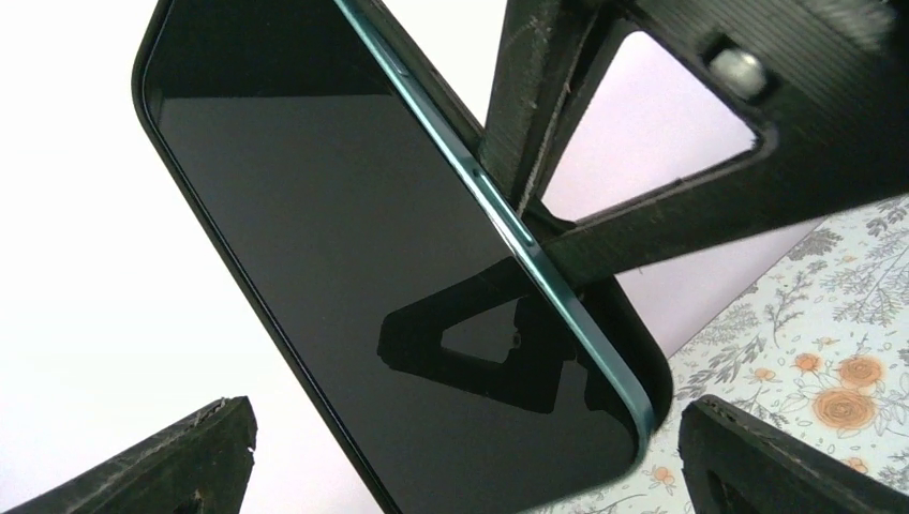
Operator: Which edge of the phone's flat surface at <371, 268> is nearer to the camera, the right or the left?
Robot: Right
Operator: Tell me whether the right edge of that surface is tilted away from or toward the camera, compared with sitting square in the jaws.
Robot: Toward
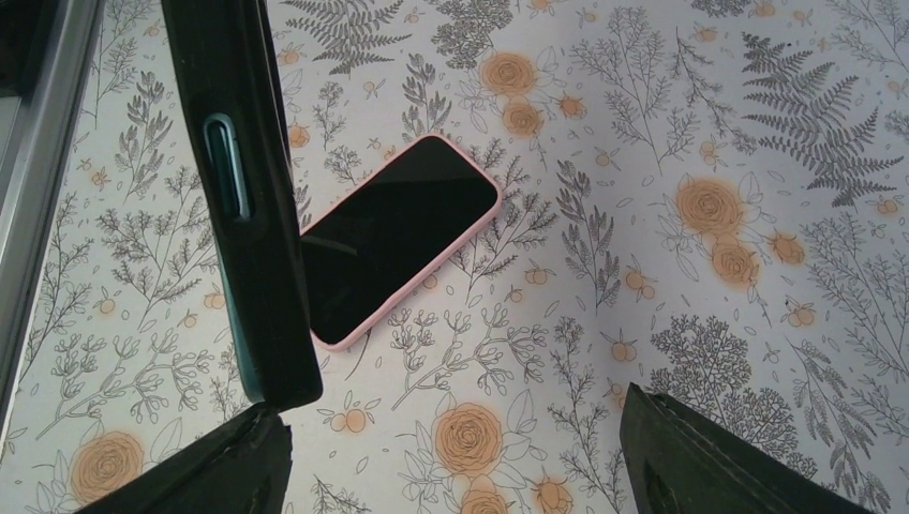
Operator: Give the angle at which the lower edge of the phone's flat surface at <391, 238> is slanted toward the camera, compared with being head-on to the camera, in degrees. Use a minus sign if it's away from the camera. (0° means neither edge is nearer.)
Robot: 21
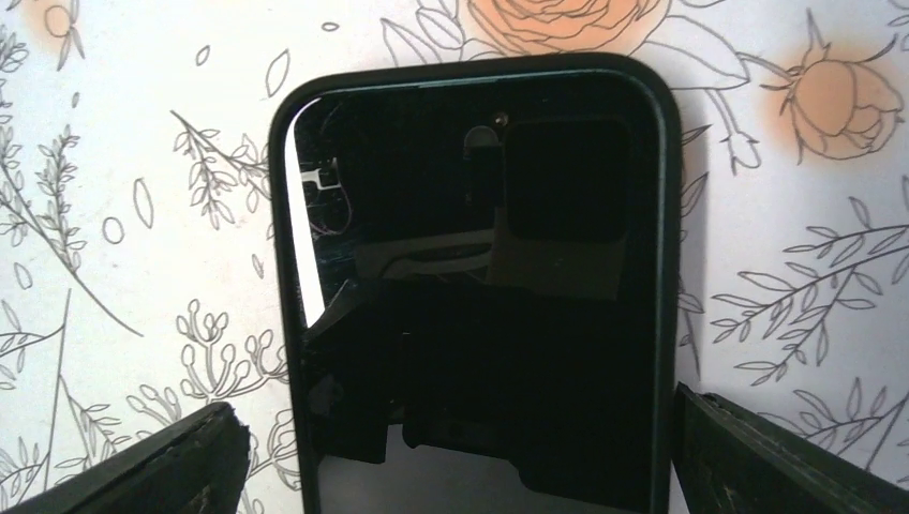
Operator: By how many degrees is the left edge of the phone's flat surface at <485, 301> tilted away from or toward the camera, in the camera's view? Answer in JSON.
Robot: {"direction": "away", "degrees": 6}
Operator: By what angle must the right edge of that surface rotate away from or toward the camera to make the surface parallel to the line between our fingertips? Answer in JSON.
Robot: {"turn": "away", "degrees": 8}
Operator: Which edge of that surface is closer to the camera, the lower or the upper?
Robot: Upper
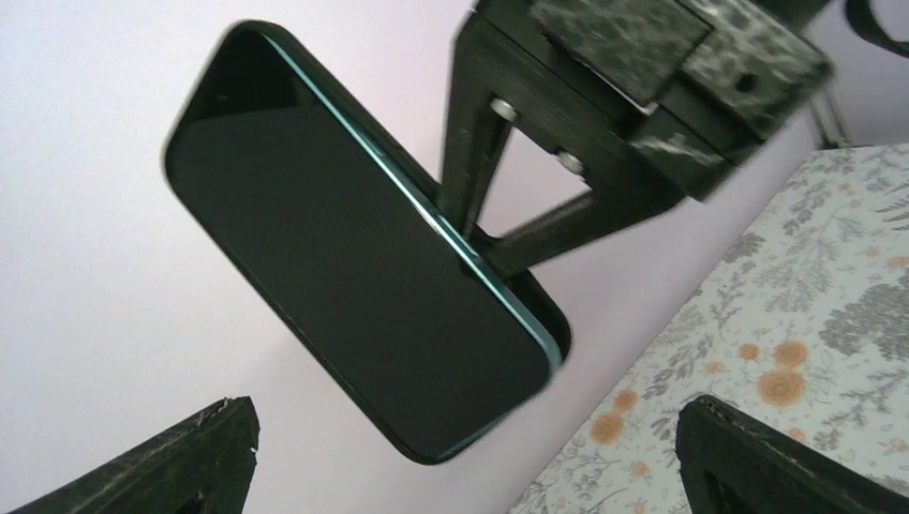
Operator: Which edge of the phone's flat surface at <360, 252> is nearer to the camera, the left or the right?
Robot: Right
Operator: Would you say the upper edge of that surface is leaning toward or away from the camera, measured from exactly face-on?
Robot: Toward
